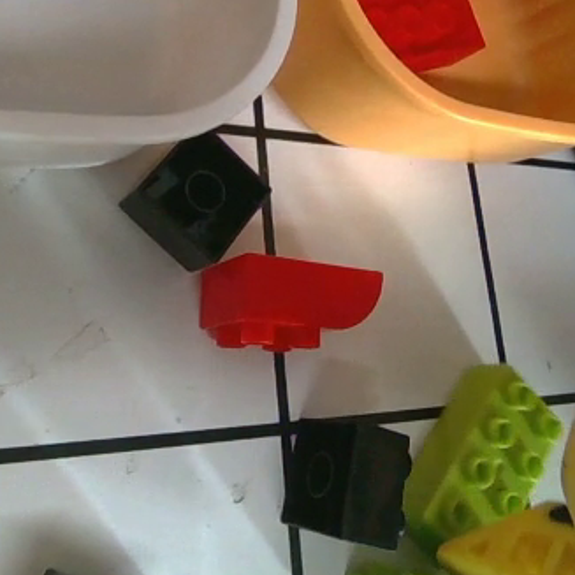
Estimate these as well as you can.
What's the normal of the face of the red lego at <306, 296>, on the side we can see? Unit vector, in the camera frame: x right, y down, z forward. x=0.50, y=-0.15, z=-0.85
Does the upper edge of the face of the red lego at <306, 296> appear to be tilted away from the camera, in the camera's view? yes
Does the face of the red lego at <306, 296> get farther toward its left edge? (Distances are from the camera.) no
